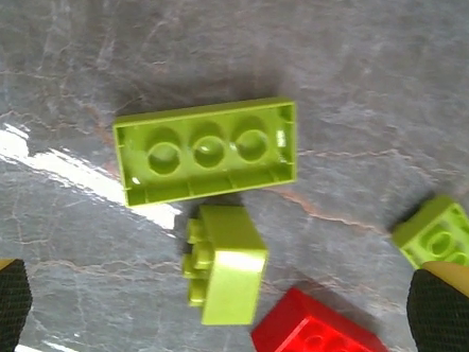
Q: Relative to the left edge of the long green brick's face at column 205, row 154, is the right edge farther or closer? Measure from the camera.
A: farther
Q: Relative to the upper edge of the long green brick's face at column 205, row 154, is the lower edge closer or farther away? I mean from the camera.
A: farther away
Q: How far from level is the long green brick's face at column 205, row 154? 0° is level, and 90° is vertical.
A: 1°
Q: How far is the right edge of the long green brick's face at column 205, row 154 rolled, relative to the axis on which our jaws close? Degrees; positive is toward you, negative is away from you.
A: -14
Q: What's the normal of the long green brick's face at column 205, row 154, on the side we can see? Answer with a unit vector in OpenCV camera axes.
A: x=0.26, y=0.41, z=-0.87
